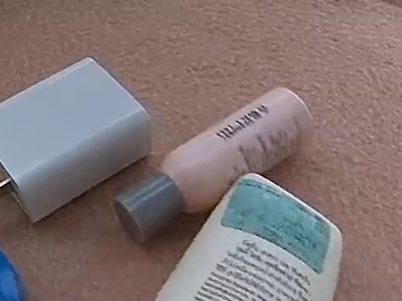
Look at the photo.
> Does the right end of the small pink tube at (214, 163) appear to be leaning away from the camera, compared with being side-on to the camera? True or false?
True
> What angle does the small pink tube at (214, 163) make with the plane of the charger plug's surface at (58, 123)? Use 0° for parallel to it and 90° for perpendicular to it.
4°
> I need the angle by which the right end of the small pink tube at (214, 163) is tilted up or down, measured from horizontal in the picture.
Up by 34°
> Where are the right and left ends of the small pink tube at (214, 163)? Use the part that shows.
(304, 102) and (122, 225)
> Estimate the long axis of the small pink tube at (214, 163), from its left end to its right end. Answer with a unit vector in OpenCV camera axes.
[0.77, -0.51, 0.39]
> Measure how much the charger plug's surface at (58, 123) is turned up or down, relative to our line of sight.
Up by 38°
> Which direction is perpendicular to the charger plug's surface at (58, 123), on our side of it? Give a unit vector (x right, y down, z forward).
[0.12, -0.58, -0.81]
